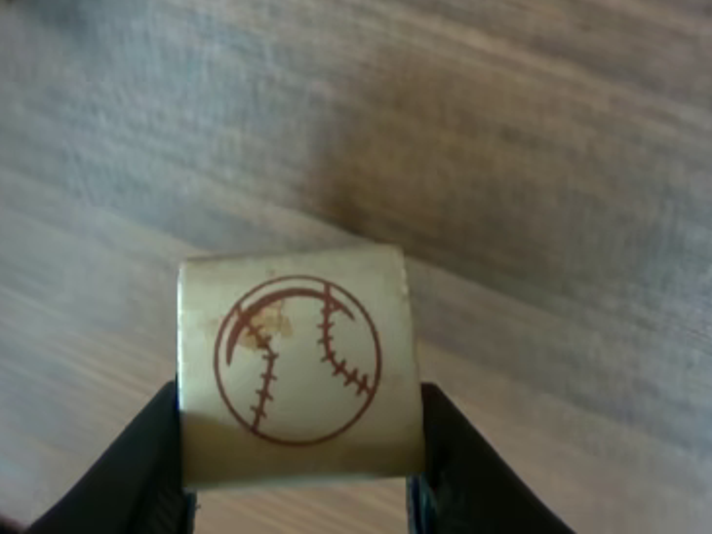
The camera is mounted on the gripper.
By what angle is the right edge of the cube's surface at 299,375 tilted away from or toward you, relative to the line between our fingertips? 1 degree toward me
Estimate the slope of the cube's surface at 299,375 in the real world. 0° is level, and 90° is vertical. 55 degrees
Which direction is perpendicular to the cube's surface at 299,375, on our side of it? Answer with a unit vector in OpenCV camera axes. x=0.06, y=-0.11, z=-0.99
